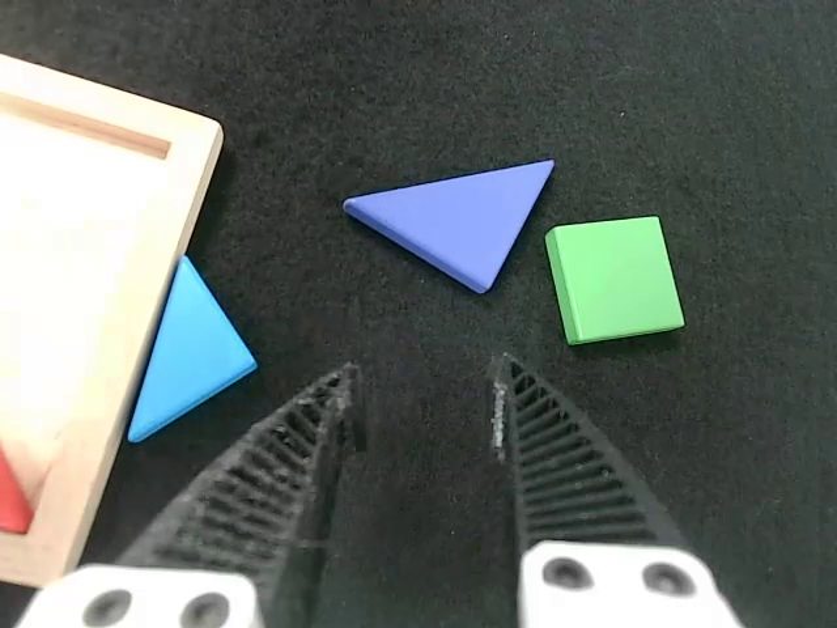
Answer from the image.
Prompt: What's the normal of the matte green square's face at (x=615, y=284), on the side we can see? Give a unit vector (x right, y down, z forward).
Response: x=0.19, y=-0.21, z=-0.96

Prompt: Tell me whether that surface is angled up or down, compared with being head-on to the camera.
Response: up

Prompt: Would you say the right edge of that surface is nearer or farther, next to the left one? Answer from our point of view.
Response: farther

